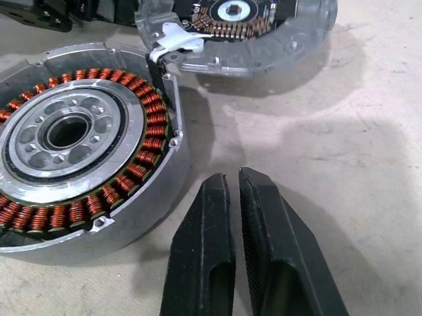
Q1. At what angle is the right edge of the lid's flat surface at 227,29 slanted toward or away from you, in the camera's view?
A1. 3° toward me

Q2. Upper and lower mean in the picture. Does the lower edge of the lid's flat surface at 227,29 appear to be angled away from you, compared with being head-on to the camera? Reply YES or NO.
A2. NO

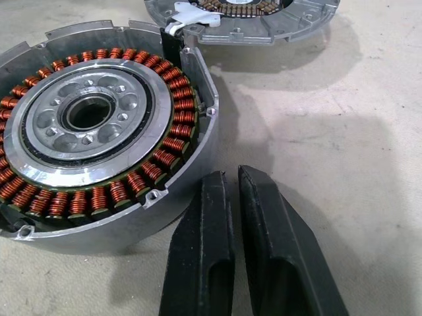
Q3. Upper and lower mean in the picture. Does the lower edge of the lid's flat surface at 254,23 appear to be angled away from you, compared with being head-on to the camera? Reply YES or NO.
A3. NO

